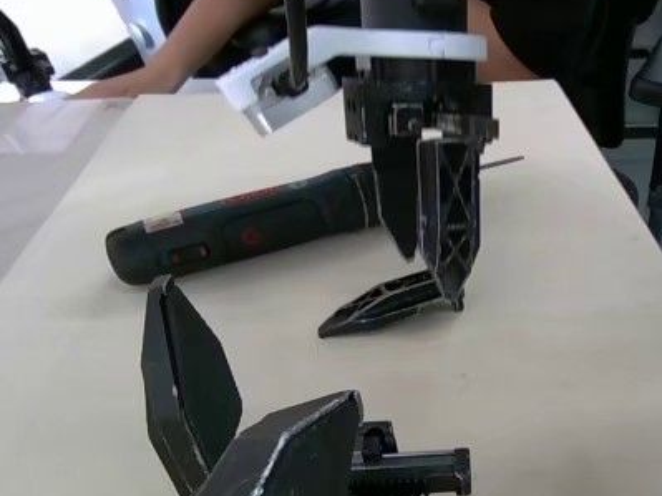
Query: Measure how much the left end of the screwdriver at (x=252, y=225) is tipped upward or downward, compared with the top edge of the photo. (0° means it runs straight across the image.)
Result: 14° down
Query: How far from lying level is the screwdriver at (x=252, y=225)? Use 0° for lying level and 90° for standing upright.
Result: 0°
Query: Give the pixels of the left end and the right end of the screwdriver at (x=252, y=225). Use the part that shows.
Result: (x=110, y=262) and (x=379, y=192)
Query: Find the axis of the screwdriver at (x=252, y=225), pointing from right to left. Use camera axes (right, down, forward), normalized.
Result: x=-0.94, y=0.29, z=-0.20
